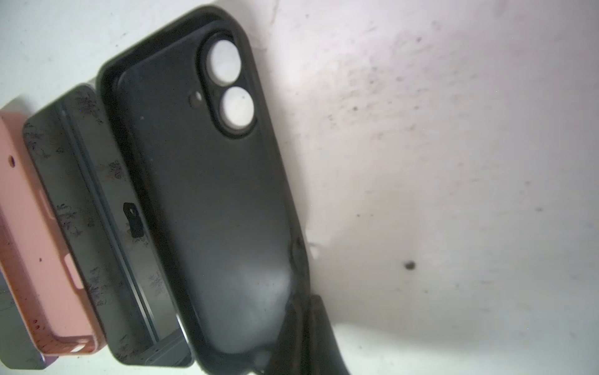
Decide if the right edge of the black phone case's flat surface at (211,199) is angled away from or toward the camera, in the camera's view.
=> Toward the camera
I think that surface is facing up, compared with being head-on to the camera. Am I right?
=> No
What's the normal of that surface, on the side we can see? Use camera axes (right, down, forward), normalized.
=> [-0.24, 0.19, -0.95]
